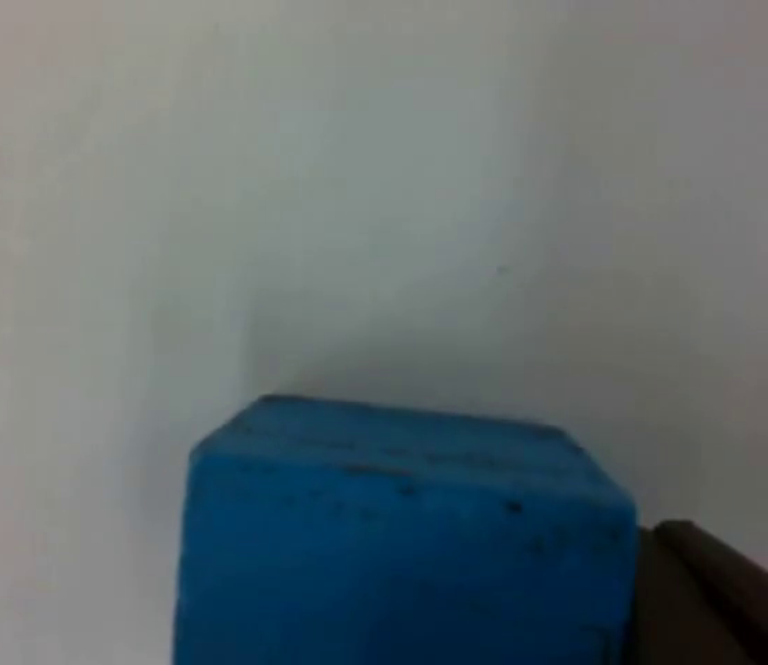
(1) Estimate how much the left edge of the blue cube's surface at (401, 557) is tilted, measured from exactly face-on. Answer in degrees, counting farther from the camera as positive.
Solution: 4
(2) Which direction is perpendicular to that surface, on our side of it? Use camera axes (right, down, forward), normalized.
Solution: (-0.08, 0.01, -1.00)
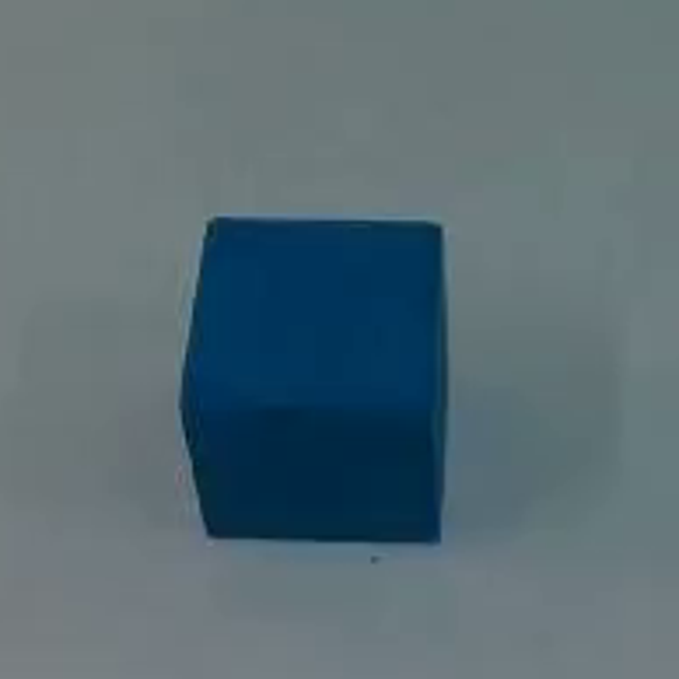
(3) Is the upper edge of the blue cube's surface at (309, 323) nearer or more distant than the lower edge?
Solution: More distant.
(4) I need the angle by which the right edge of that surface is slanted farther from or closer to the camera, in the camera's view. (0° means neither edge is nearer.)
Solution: 5 degrees closer.
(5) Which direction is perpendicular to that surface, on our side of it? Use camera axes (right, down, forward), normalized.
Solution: (-0.06, -0.63, -0.78)
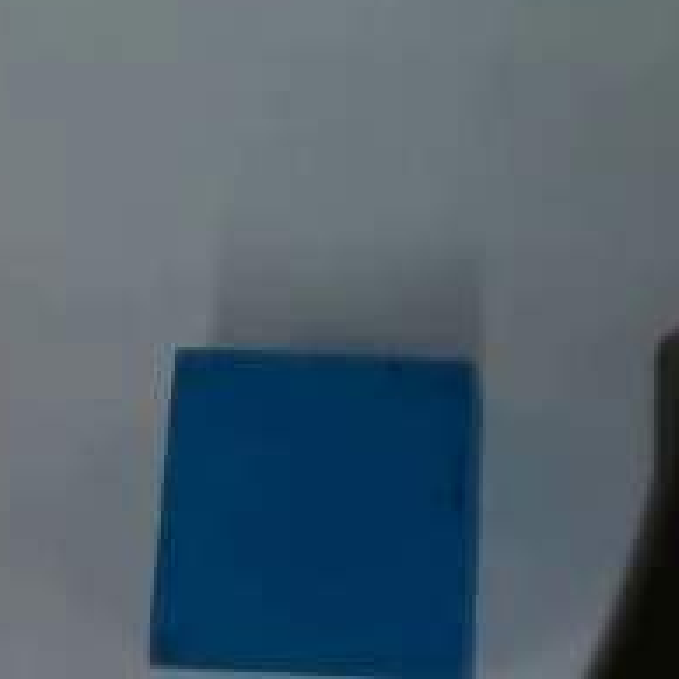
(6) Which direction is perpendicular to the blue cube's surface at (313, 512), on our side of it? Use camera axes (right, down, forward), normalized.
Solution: (-0.09, -0.17, -0.98)
